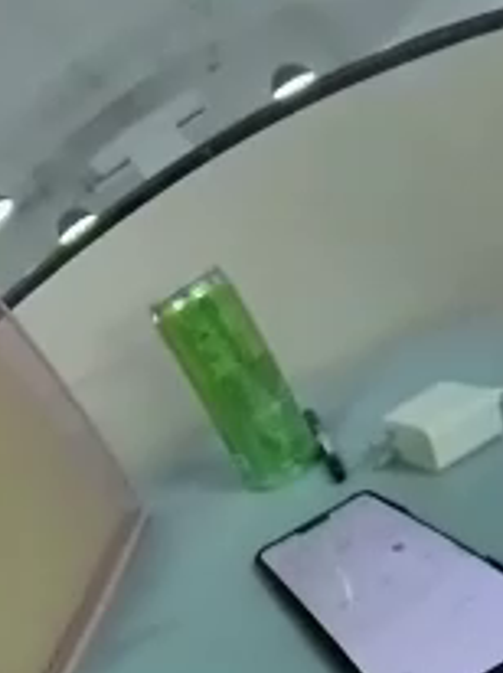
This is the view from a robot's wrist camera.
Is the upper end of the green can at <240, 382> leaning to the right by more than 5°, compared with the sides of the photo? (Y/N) N
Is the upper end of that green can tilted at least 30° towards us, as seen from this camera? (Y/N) N
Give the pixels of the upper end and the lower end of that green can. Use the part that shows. <182, 287> and <289, 478>
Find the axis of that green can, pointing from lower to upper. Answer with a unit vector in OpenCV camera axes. (-0.48, -0.86, -0.17)
